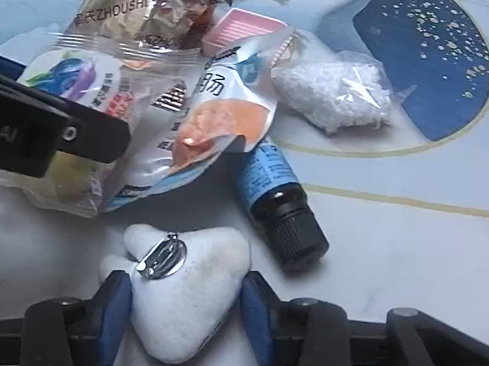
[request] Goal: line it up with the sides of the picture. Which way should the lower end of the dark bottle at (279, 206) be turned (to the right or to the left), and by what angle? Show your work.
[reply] Ends: lower (308, 267); upper (249, 147)
Result: Turn it to the left by 26 deg
